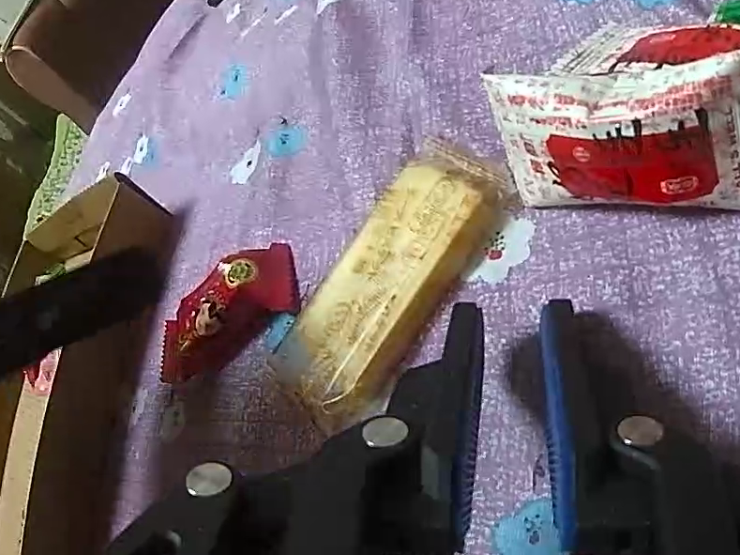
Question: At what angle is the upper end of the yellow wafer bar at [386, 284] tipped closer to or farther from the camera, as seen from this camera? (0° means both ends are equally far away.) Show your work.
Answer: Ends: upper [474, 153]; lower [301, 416]
Axis, lower to upper (right, down, forward): x=0.55, y=-0.83, z=-0.03
Result: 2 degrees closer.

